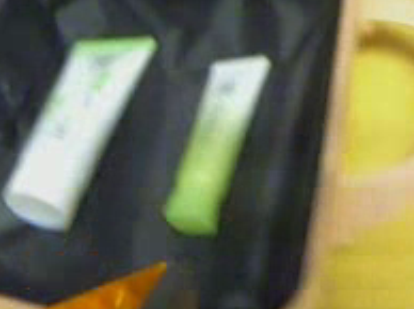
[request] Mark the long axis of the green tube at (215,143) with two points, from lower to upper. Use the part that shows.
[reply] (184,233) and (247,53)
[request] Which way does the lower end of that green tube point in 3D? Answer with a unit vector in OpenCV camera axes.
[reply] [-0.27, 0.85, -0.45]
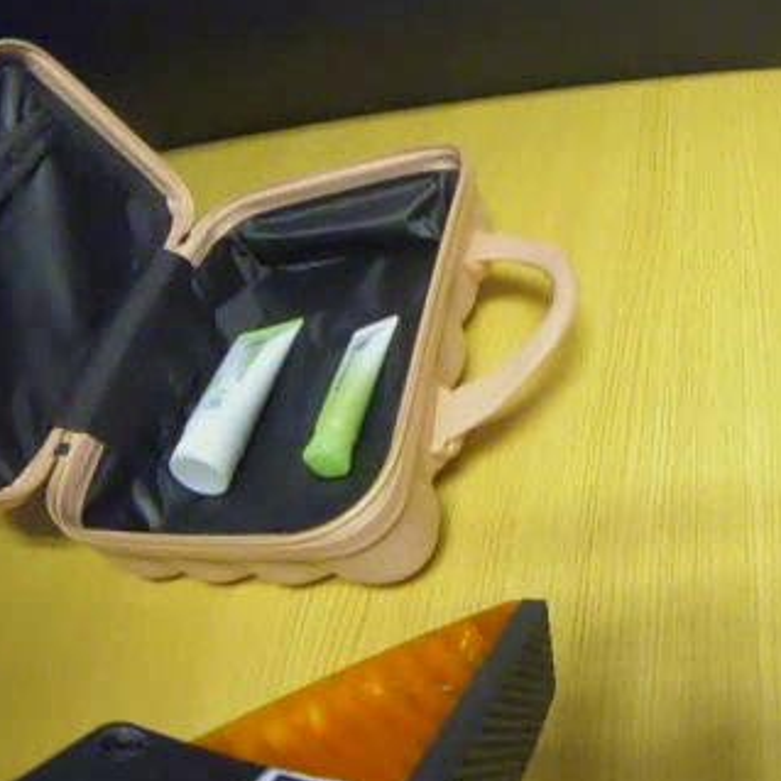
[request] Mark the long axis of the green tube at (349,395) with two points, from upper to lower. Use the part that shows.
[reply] (381,315) and (321,476)
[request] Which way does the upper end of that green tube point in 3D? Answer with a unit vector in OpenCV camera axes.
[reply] [0.25, -0.78, 0.57]
